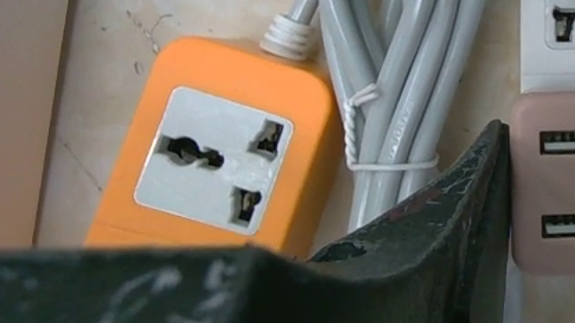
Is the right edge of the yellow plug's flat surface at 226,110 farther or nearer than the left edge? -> Nearer.
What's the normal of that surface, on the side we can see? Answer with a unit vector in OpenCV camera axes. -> x=-0.34, y=0.12, z=-0.93
